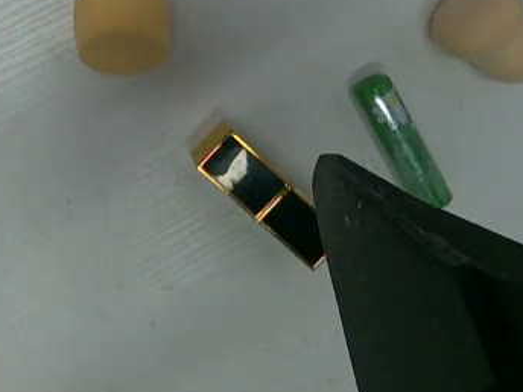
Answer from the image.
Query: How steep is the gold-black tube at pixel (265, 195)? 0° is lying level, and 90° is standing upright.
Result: 0 degrees
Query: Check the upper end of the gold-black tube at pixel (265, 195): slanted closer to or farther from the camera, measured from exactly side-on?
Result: Closer
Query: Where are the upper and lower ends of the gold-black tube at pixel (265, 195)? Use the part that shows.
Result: (207, 135) and (325, 258)
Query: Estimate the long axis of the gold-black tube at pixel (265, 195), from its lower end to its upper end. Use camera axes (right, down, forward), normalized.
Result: [-0.65, -0.67, -0.36]
